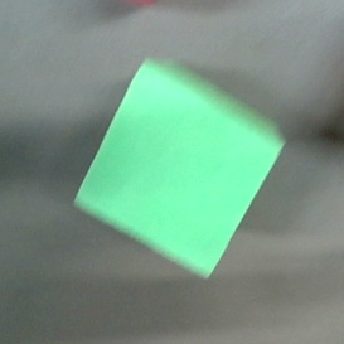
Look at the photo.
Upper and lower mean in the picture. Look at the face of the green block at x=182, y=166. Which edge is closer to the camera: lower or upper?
upper
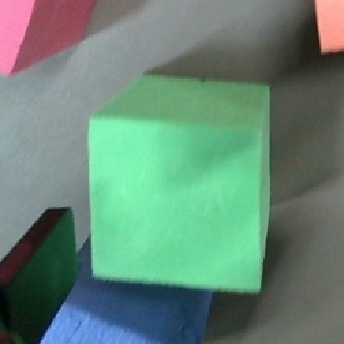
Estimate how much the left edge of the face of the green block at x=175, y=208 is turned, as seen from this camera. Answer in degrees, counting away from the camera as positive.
14
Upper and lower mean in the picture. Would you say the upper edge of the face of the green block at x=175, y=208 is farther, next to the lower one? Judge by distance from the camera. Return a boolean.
false
